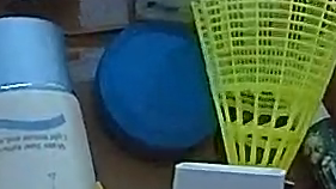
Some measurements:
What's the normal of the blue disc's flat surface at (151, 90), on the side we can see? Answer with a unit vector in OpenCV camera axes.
(0.23, -0.42, -0.88)
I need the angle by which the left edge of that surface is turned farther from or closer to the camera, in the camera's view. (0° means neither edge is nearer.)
13° closer
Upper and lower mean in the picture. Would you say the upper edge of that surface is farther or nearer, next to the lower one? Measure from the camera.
farther
